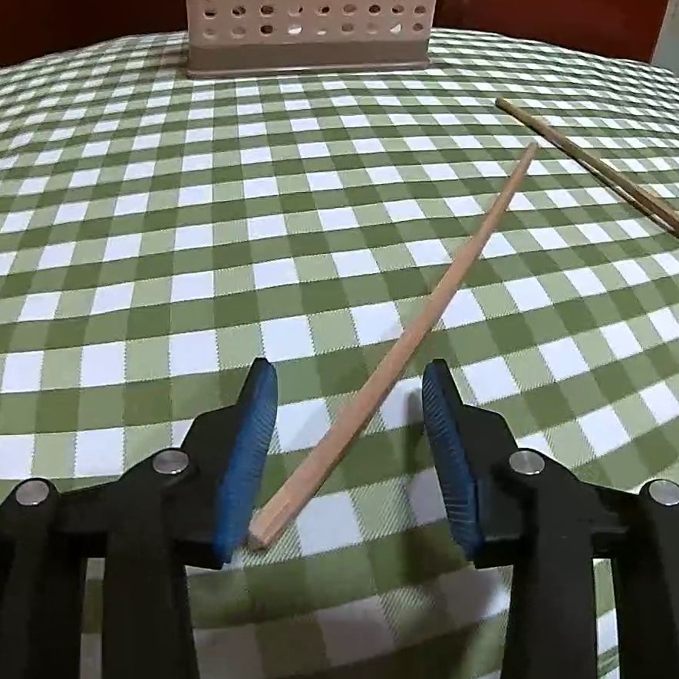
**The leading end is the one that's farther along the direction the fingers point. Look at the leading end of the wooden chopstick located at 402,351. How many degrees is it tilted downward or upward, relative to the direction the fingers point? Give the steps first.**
Ends: upper 537,143; lower 253,547
Axis, lower to upper (right, down, forward): (0.54, -0.64, 0.54)
Fingers: (0.01, -0.43, 0.90)
Result: 25° upward.

